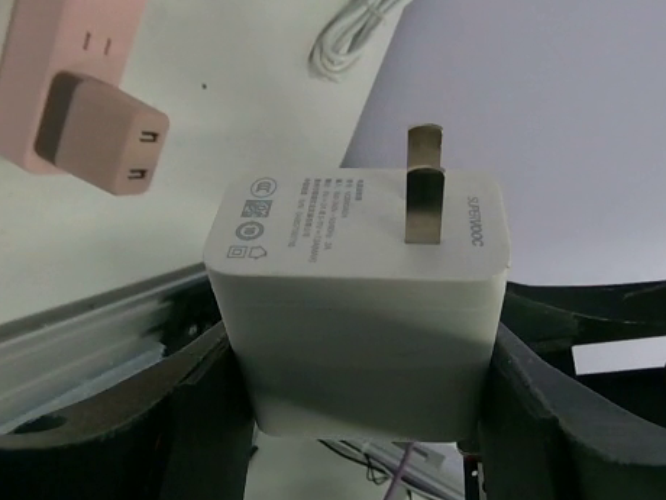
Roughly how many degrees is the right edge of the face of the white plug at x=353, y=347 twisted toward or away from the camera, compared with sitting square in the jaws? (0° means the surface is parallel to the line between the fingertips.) 1 degree toward
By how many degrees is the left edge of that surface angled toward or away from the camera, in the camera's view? 7 degrees away
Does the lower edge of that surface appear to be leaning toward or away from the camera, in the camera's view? away
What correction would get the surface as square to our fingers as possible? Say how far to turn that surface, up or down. turn it 6 degrees down
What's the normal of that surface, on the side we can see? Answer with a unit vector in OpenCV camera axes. [-0.11, 0.69, -0.71]
